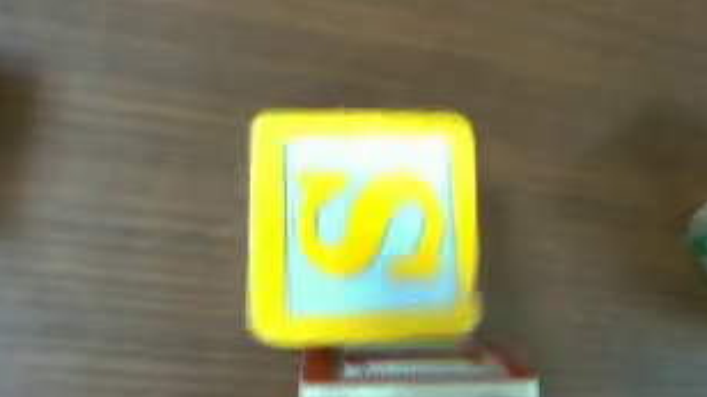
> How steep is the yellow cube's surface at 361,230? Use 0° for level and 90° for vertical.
5°
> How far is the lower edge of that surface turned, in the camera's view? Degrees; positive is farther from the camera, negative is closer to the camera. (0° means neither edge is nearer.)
-1
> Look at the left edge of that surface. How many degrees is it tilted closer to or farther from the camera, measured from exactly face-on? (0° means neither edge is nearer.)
5° closer to the camera
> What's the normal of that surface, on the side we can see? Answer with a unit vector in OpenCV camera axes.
[0.07, -0.07, -1.00]
